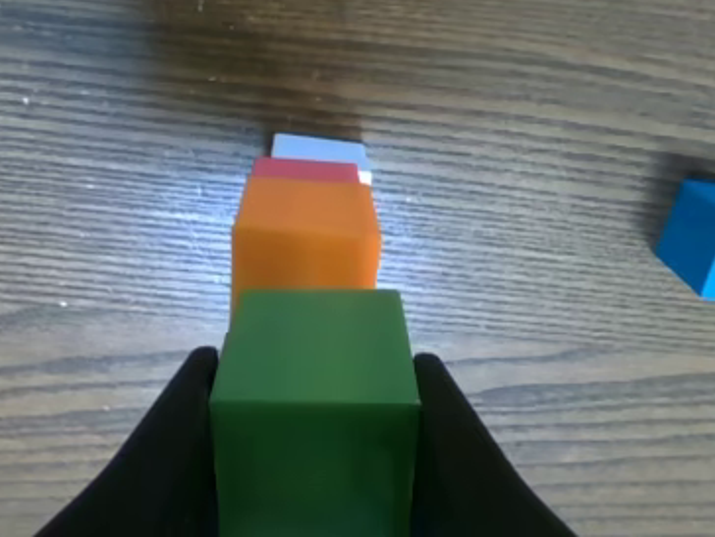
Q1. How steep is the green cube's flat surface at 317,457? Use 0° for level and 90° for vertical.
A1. 4 deg.

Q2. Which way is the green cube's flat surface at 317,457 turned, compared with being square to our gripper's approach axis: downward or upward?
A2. Up.

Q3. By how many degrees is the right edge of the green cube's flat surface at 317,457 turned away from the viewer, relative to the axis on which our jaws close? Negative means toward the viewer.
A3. 1

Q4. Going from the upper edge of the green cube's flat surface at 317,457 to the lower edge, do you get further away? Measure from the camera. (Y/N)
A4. Y

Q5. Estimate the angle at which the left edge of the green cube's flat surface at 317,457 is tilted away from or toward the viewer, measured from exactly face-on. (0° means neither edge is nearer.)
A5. 1 deg toward.

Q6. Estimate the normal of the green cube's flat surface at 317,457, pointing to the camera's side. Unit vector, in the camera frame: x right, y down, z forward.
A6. [0.08, 0.39, -0.92]

